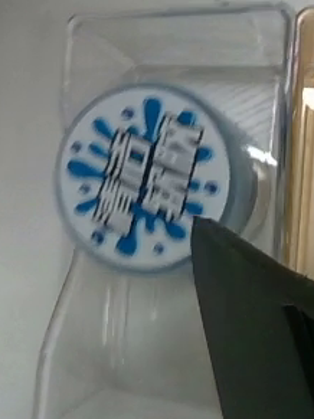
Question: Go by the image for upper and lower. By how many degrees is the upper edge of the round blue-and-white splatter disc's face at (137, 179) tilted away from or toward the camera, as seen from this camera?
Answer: away by 3°

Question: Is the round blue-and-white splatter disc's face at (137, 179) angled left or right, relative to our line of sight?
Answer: left

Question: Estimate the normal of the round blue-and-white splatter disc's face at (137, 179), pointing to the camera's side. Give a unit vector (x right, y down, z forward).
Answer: (-0.29, 0.01, -0.96)

